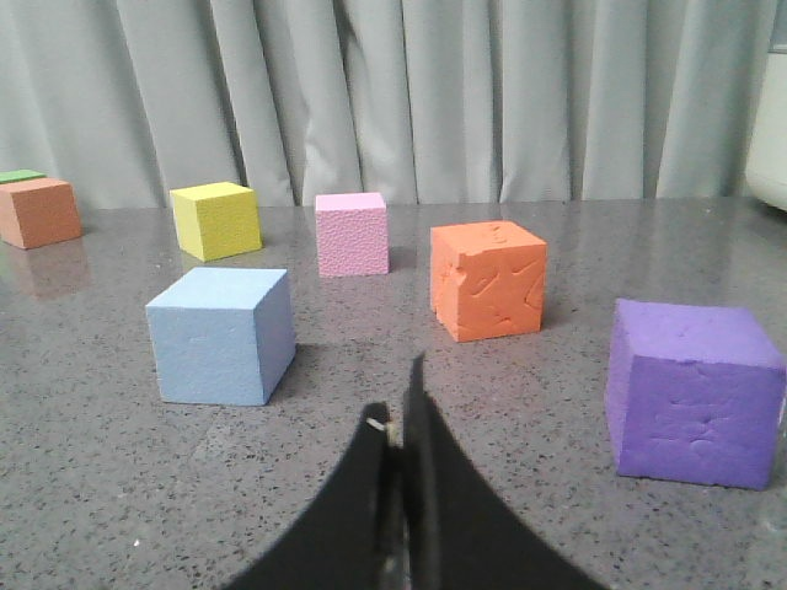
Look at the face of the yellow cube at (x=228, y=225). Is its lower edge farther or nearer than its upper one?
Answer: Farther.
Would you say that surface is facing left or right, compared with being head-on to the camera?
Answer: Right.
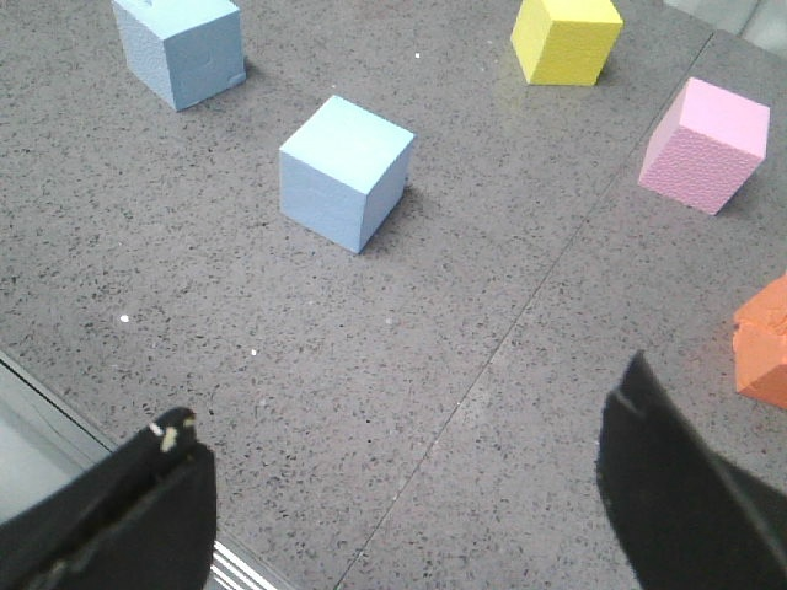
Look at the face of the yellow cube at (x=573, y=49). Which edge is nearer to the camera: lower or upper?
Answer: The upper edge.
